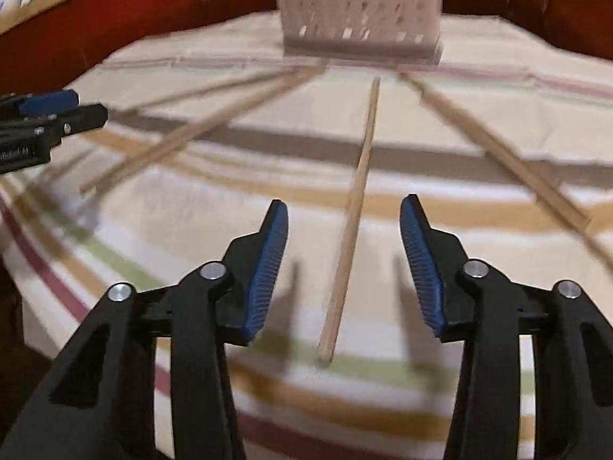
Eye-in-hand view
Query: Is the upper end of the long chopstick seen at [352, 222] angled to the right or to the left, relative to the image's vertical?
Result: right
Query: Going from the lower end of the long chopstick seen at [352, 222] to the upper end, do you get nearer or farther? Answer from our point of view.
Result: farther
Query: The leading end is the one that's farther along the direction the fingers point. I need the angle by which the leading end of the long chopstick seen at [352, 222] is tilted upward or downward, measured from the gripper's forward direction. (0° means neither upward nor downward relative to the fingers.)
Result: 20 degrees up
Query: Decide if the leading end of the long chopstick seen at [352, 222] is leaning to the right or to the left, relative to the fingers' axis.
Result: right
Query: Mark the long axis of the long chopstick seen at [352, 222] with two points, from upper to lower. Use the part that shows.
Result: [378, 77] and [323, 364]
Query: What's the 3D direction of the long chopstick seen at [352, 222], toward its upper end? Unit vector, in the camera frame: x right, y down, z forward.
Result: (0.24, -0.79, 0.57)
